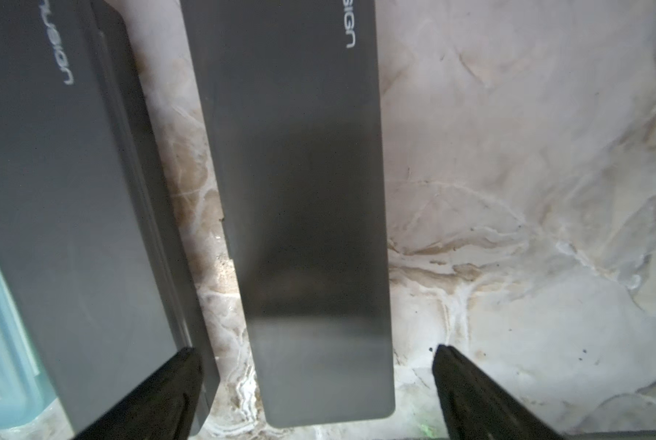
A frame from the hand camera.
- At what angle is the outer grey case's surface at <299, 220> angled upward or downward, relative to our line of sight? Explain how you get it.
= Normal (right, down, forward): [0.04, 0.25, -0.97]
Result: downward by 15 degrees
